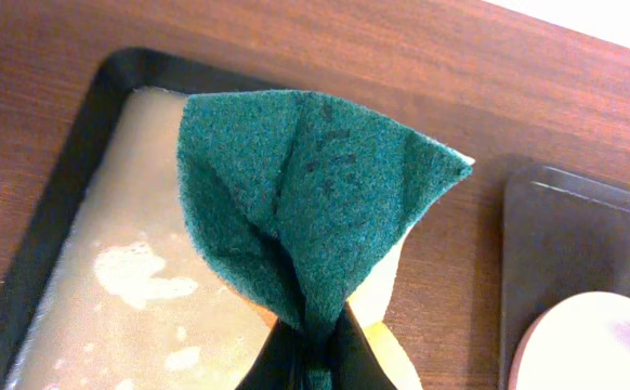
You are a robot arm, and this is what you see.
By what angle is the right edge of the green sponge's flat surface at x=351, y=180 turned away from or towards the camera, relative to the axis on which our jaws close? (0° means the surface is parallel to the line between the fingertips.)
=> Towards by 1 degree
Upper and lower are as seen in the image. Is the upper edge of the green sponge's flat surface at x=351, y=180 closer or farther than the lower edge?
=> Farther
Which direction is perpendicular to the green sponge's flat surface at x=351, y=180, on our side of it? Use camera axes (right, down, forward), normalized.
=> (-0.03, -0.12, -0.99)
